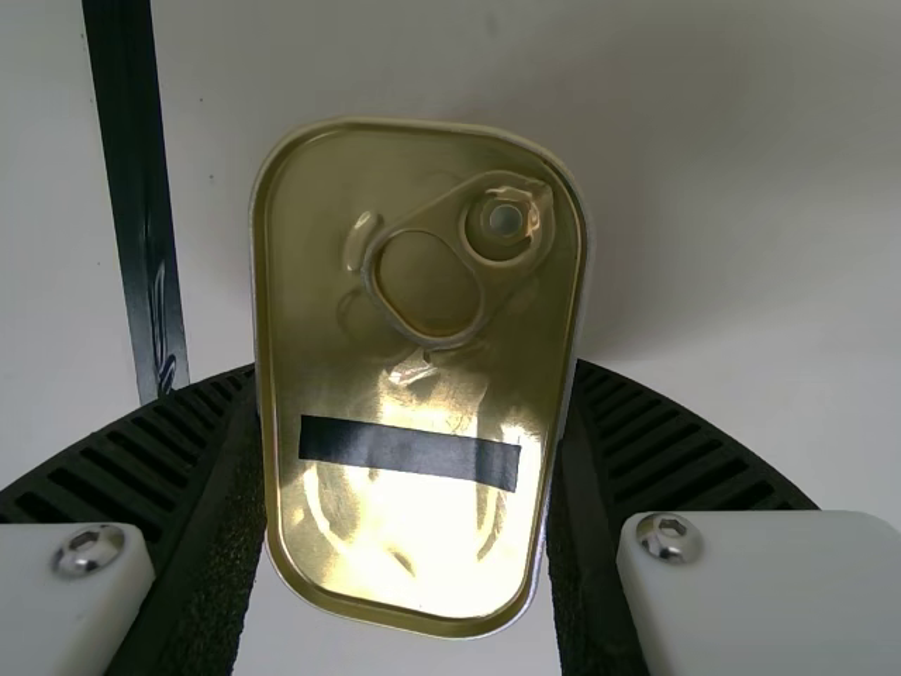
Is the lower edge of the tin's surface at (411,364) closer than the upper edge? No.
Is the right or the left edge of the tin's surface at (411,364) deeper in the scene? The left edge.
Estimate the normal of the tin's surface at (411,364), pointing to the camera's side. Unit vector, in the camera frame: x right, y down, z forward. [-0.16, 0.33, -0.93]
